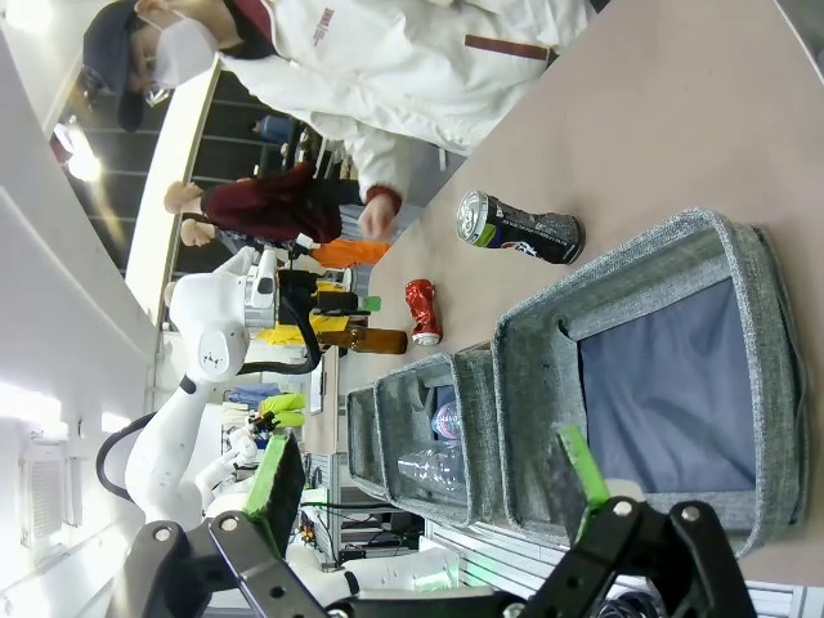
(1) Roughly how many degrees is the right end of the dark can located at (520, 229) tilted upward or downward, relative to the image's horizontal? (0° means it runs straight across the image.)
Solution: 14 degrees down
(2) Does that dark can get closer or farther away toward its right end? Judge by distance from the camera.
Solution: Farther away
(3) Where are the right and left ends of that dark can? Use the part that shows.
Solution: (583, 246) and (457, 214)
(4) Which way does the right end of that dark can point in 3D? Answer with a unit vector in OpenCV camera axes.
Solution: [0.95, 0.16, 0.26]
